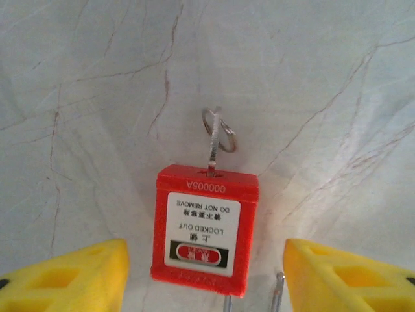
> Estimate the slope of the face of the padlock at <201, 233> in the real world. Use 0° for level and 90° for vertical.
3 degrees
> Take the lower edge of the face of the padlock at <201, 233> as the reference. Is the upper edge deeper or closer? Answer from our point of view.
closer
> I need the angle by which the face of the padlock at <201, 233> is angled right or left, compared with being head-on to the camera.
left by 7 degrees
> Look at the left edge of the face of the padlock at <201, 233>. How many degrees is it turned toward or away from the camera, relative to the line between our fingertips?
away by 6 degrees
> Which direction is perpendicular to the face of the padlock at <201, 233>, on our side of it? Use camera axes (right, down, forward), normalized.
[-0.09, 0.10, -0.99]
